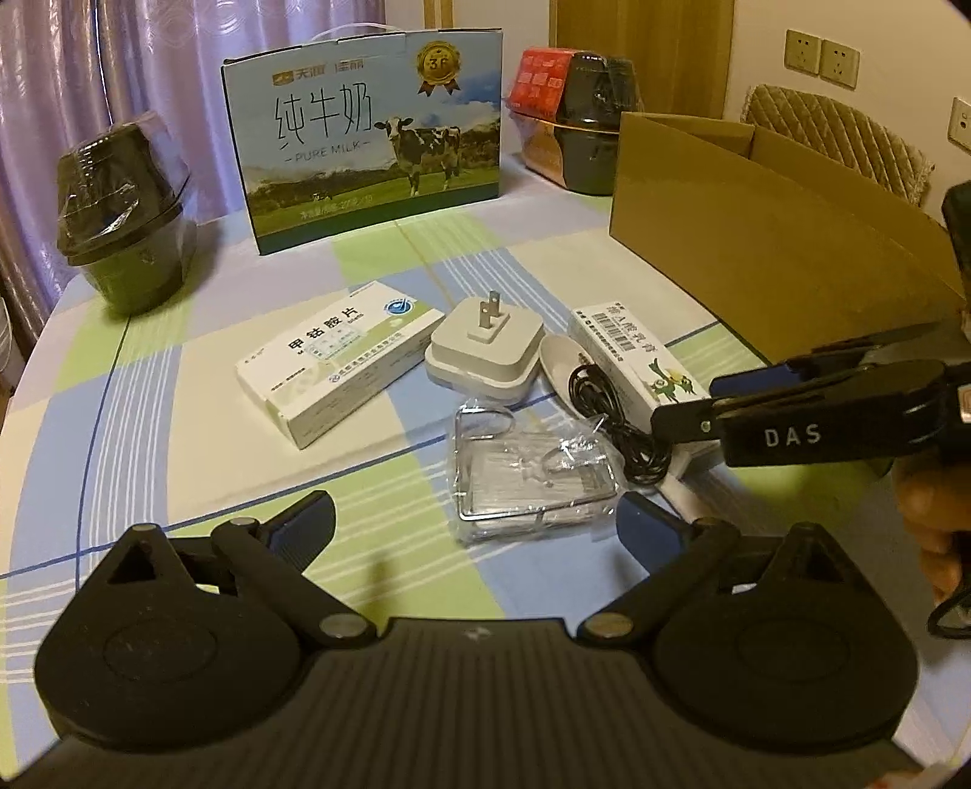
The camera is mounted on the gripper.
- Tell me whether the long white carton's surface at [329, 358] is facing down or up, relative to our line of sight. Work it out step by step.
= Normal (right, down, forward): [0.02, -0.69, -0.72]
Result: Up.
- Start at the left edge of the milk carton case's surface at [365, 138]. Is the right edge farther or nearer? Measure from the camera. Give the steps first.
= Normal (right, down, forward): [0.47, 0.63, -0.62]
Result: Farther.
